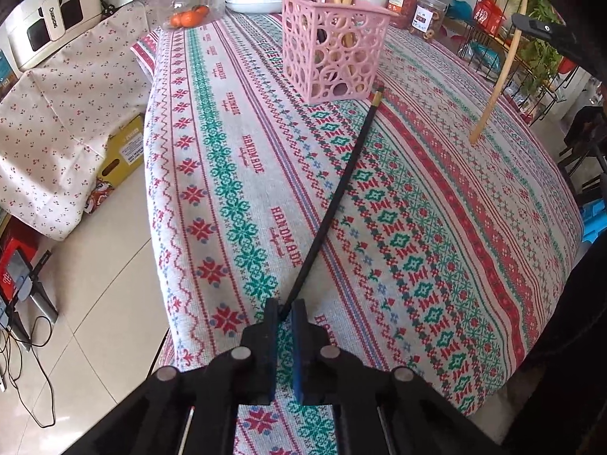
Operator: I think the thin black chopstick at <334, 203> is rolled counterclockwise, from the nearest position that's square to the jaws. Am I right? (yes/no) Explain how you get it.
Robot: Ends: upper <381, 86>; lower <281, 321>
Axis, lower to upper (right, down, forward): x=0.40, y=-0.81, z=0.43
Fingers: x=-0.09, y=-0.19, z=0.98
Result: no
